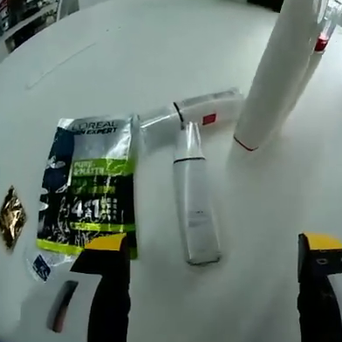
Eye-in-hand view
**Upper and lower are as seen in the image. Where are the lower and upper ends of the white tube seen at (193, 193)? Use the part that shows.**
(203, 263) and (185, 122)

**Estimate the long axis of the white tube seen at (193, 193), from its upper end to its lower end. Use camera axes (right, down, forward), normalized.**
x=0.05, y=0.90, z=-0.44

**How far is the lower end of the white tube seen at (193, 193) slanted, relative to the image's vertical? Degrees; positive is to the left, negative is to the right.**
-7

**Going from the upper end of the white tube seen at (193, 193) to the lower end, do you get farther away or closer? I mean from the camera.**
Closer

